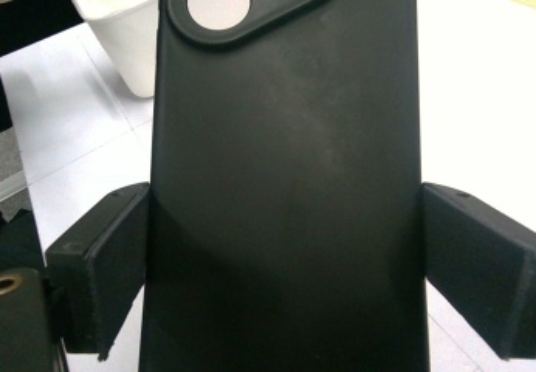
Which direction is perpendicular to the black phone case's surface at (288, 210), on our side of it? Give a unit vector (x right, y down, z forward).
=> (0.05, -0.02, -1.00)
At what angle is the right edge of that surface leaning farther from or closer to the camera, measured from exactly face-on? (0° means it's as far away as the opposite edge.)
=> 7° farther
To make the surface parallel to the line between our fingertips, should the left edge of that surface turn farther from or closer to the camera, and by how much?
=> 0°
